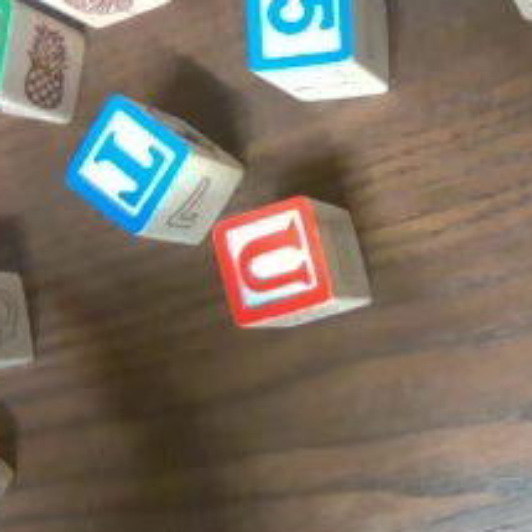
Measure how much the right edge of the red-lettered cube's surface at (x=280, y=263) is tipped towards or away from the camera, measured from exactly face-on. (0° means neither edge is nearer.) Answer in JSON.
{"direction": "towards", "degrees": 27}
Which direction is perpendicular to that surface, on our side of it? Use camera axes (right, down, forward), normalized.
x=-0.47, y=-0.06, z=-0.88
